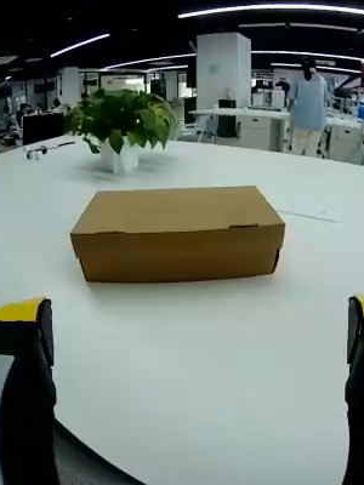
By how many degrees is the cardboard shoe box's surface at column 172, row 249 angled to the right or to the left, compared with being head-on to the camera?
0 degrees.
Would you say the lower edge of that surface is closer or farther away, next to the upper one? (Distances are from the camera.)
Farther away.
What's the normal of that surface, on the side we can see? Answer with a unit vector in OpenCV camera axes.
x=0.03, y=0.59, z=-0.81
